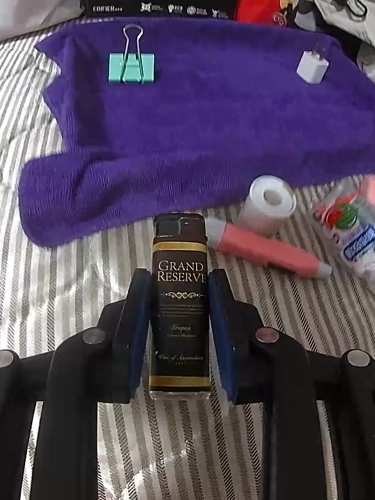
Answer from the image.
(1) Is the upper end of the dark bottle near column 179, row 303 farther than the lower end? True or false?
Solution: True.
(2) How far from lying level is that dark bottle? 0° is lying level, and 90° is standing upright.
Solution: 2 degrees.
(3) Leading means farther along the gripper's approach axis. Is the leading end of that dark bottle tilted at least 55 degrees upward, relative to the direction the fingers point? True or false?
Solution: False.
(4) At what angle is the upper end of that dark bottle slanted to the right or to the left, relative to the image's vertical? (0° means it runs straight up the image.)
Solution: 0 degrees.
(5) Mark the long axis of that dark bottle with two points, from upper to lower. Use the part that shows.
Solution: column 179, row 212 and column 180, row 394
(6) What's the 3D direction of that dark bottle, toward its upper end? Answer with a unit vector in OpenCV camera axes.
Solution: x=-0.02, y=-0.92, z=0.39
